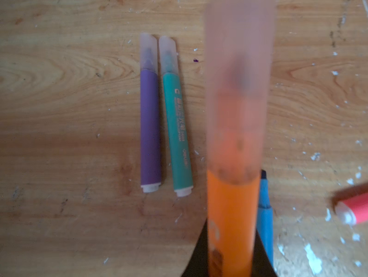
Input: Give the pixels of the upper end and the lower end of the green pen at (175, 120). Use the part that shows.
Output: (166, 36) and (184, 196)
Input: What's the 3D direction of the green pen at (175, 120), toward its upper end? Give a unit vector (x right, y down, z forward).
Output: (-0.12, -0.97, 0.22)
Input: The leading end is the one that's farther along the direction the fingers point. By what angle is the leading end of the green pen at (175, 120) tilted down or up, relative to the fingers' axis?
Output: 51 degrees up
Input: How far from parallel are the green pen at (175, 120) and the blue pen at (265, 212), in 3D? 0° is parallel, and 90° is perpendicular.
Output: 10 degrees
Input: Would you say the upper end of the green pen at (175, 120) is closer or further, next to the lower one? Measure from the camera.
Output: further
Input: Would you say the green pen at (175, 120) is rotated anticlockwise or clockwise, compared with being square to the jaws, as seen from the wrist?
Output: anticlockwise
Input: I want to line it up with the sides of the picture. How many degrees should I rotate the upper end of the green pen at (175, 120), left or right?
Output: turn it 6 degrees right
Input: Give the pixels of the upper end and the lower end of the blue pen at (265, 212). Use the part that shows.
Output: (262, 169) and (269, 266)
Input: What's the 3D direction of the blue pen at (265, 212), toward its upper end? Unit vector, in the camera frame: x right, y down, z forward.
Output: (0.05, -0.97, 0.24)
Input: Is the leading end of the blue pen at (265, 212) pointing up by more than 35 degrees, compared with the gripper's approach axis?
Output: yes
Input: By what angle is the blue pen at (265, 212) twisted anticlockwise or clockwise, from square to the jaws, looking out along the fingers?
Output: 1 degree anticlockwise
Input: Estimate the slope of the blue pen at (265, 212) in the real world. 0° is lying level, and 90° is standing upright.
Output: 5 degrees
